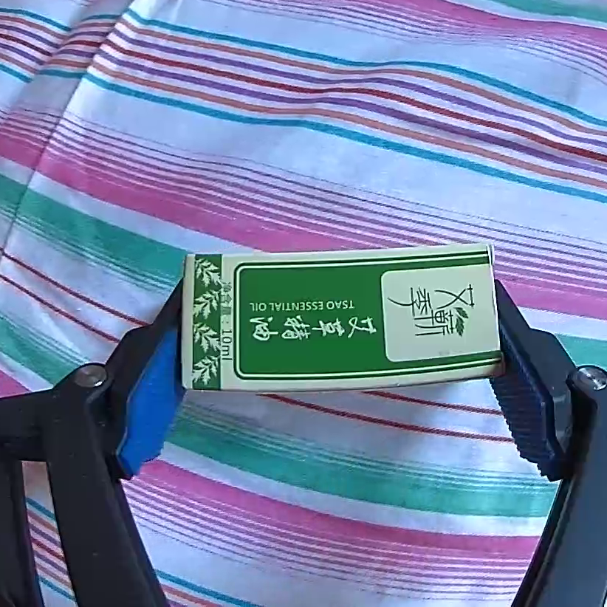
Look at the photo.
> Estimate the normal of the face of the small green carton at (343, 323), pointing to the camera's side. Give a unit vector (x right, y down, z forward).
[-0.09, -0.14, -0.99]
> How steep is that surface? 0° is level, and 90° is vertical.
2 degrees
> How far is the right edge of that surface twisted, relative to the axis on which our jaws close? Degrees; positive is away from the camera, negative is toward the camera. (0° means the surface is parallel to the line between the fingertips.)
-1
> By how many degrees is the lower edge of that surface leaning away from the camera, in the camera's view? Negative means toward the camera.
-6
